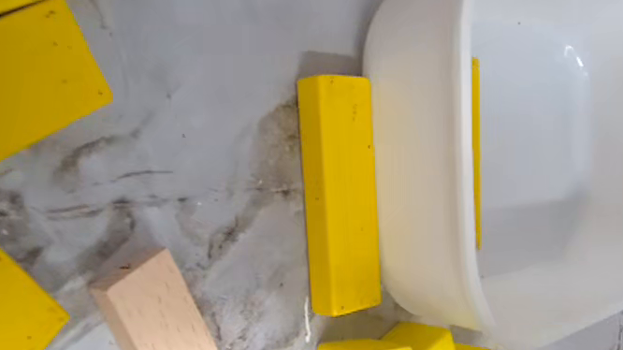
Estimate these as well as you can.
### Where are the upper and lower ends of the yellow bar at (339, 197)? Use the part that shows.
(333, 74) and (345, 316)

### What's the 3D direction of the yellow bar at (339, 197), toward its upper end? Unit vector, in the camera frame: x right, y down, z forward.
[-0.05, -1.00, -0.01]

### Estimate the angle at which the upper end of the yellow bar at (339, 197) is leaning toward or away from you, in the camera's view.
2 degrees toward me

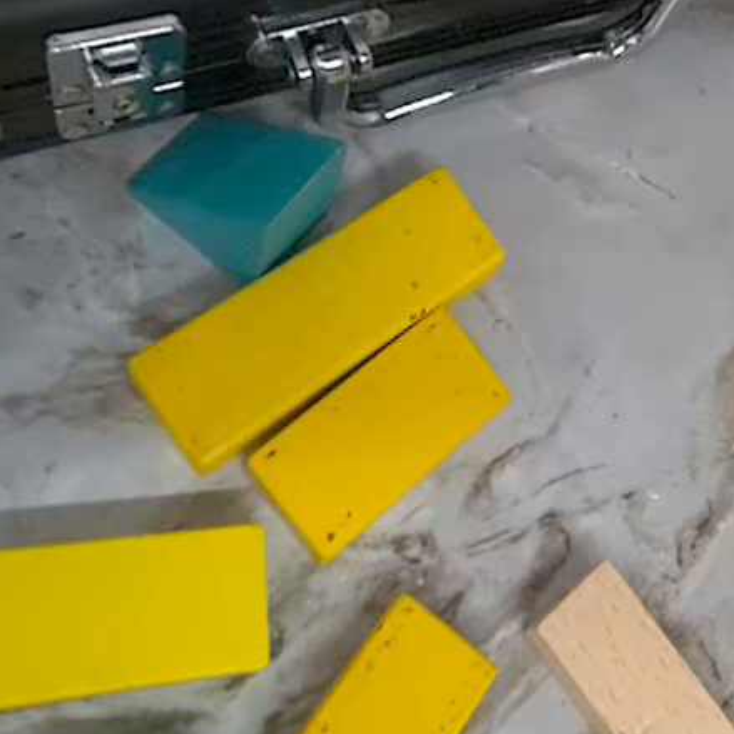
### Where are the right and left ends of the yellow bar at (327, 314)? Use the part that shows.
(475, 206) and (166, 430)

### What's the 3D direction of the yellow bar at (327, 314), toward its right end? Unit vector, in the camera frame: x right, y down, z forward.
[0.78, -0.57, 0.24]

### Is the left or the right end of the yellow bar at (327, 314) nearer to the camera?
the left end

